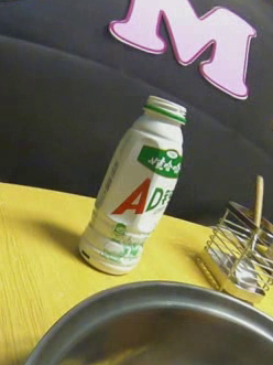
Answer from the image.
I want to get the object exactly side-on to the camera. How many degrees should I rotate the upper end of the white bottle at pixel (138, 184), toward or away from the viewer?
Turn it 7 deg away from the viewer.

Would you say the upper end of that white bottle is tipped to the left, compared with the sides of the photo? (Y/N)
N

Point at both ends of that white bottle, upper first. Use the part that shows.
(169, 100) and (97, 268)

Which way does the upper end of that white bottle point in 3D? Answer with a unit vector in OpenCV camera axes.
(0.39, -0.92, -0.11)

